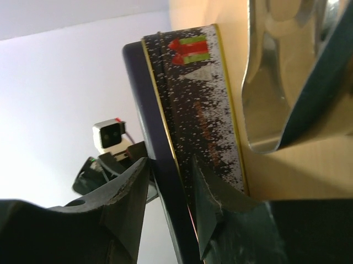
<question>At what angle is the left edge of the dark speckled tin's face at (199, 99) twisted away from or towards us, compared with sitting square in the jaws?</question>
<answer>Towards us by 8°.</answer>
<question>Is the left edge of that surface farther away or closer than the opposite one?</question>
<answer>Closer.</answer>
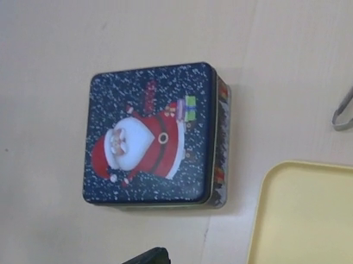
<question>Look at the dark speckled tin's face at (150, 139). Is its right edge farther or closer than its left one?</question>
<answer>Closer.</answer>
